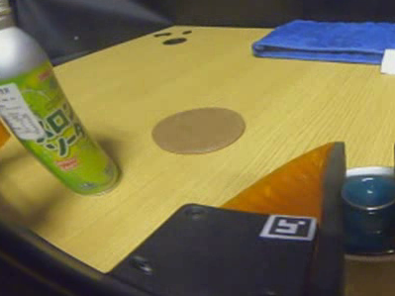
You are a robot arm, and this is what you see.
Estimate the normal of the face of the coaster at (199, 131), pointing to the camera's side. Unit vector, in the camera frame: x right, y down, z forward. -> (-0.26, -0.78, -0.57)
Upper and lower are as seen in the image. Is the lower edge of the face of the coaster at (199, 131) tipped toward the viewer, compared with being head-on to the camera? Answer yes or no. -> Yes.
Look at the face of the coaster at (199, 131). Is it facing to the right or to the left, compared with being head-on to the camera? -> To the left.
